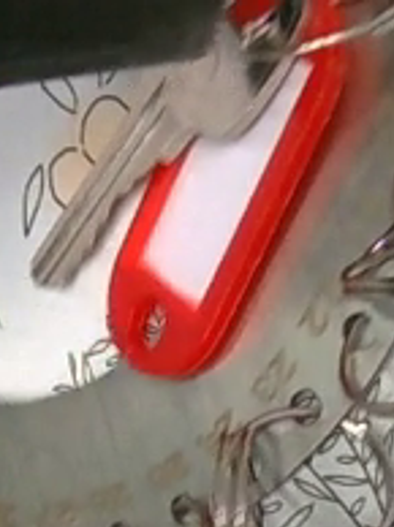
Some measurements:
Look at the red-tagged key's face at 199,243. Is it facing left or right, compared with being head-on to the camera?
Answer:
Left.
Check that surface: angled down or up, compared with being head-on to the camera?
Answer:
Up.
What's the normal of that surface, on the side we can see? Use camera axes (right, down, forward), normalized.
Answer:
(-0.49, -0.23, -0.84)
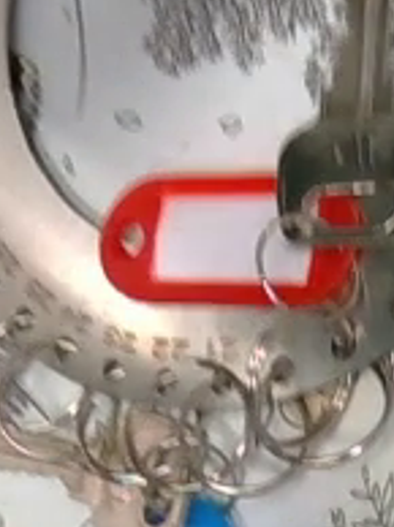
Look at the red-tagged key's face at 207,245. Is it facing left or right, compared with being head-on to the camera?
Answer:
Left.
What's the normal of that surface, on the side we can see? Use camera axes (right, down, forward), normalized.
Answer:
(-0.47, -0.14, -0.87)
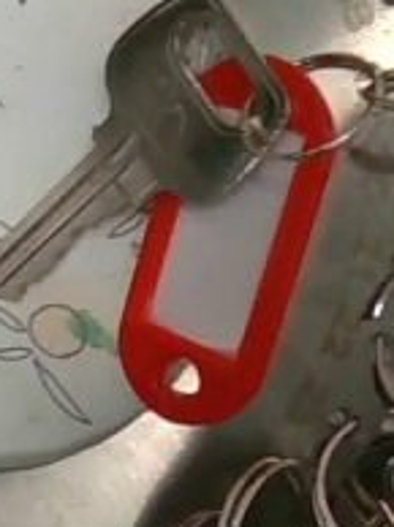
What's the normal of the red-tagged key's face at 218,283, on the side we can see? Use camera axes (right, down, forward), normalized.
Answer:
(-0.37, 0.05, -0.93)
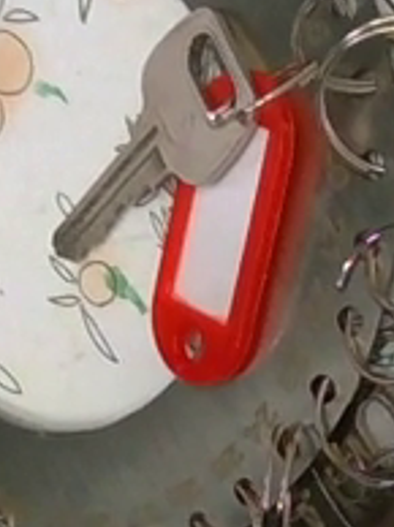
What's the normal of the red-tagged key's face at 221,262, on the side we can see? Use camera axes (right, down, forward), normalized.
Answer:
(-0.67, 0.01, -0.74)
